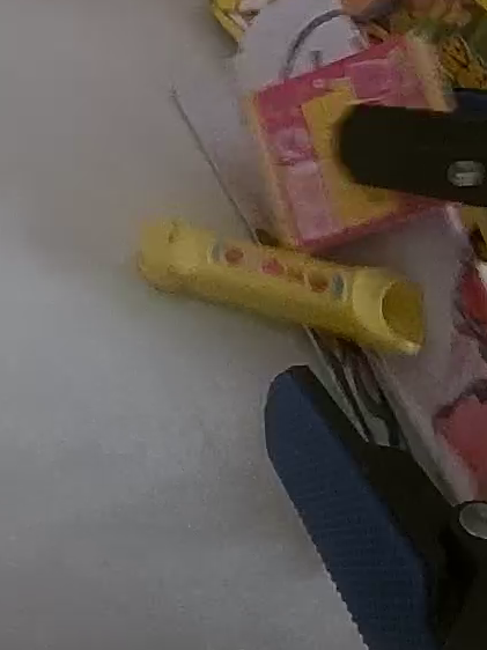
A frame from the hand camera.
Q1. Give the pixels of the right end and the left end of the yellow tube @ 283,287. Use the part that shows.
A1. 426,327 and 138,245

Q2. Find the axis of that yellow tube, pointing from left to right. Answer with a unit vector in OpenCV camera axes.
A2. (0.95, 0.28, 0.15)

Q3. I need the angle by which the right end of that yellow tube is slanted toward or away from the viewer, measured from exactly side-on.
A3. 11° away

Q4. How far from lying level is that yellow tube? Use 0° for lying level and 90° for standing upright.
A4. 10°

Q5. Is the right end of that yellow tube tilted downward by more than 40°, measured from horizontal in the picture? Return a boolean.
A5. false

